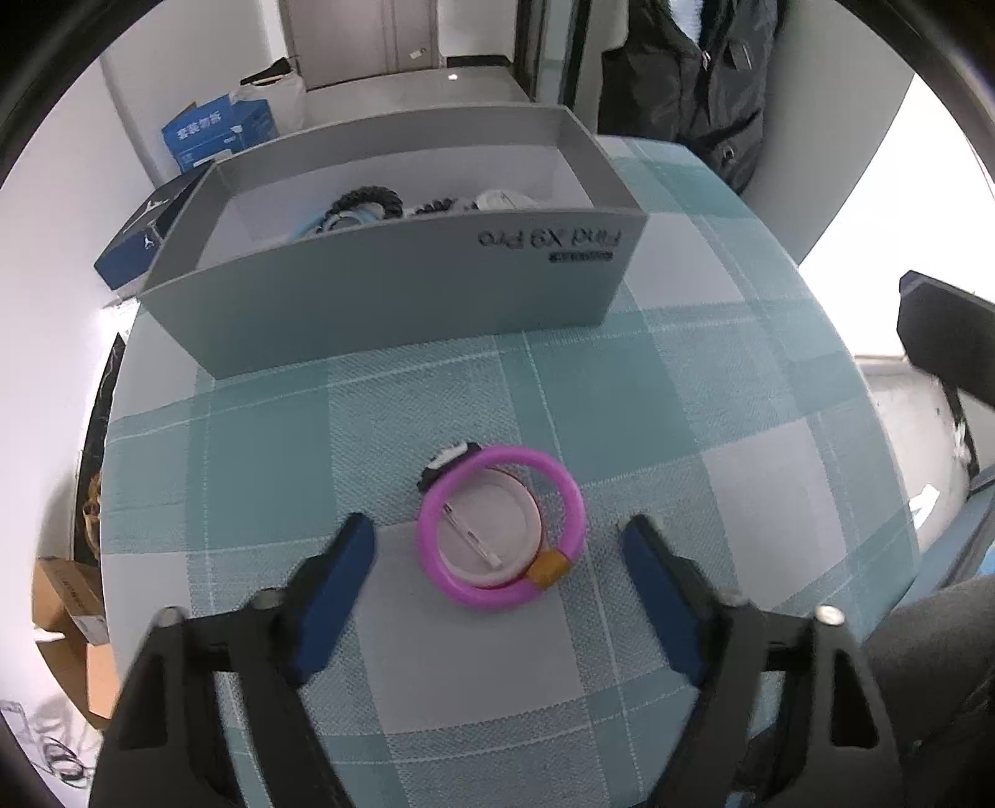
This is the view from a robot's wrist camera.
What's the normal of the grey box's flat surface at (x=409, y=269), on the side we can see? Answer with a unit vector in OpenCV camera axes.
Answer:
(0.16, 0.89, -0.42)
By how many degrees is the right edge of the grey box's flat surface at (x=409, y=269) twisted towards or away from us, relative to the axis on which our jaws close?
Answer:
away by 9 degrees
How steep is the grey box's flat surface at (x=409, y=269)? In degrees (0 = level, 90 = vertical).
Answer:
89 degrees
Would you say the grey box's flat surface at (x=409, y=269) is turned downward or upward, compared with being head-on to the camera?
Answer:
down
